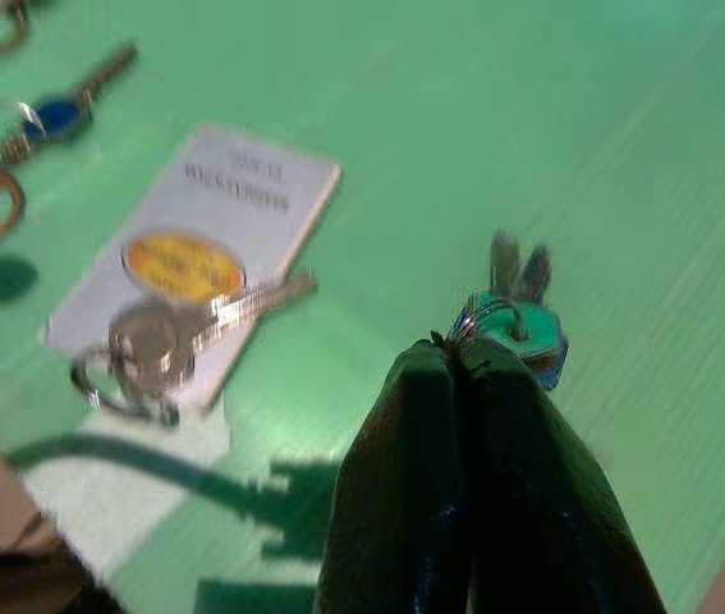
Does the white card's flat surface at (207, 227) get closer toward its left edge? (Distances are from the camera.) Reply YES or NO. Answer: NO
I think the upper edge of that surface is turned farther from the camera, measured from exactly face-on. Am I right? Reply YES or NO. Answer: YES
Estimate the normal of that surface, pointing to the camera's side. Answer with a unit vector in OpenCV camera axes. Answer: x=-0.10, y=-0.42, z=-0.90
